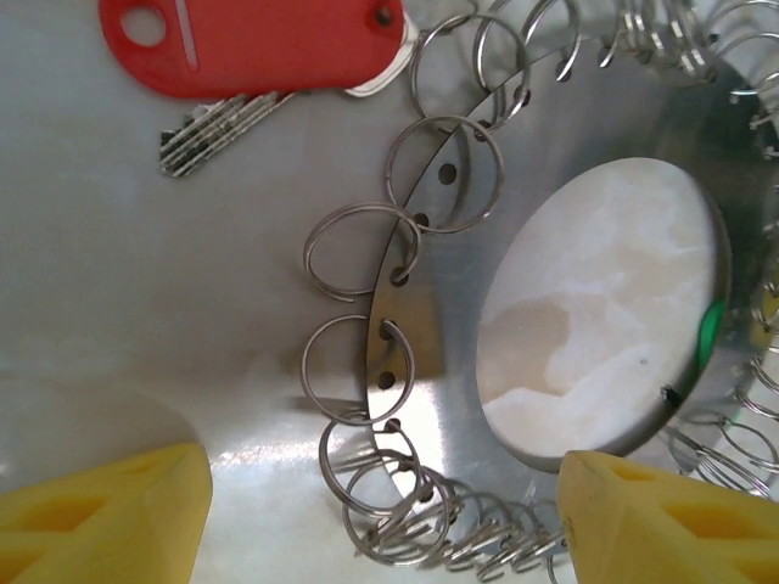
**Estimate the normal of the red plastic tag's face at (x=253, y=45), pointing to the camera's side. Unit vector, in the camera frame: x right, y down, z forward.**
x=0.37, y=0.26, z=-0.89

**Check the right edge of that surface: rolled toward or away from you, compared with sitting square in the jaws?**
away from me

